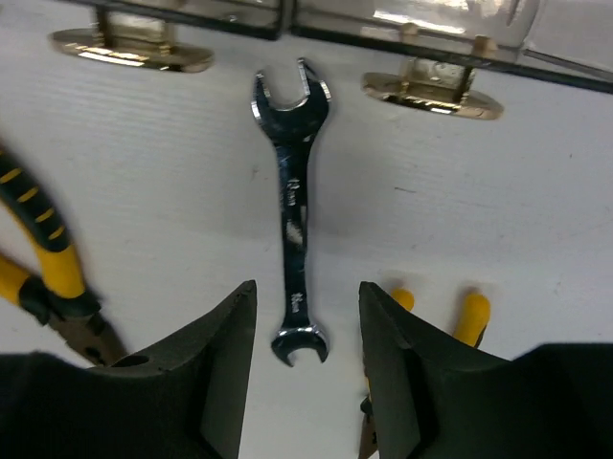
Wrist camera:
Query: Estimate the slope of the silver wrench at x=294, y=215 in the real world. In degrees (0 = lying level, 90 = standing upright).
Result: 1 degree
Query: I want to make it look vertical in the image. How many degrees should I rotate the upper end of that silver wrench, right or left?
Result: turn it right by 1 degree
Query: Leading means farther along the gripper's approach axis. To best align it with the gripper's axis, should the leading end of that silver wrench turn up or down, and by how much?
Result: turn it down by 74 degrees
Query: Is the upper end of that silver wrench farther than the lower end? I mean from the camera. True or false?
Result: false
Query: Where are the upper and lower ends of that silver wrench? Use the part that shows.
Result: x=293, y=58 and x=296, y=366
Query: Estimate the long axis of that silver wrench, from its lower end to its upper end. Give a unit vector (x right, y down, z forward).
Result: x=0.01, y=-0.85, z=-0.52
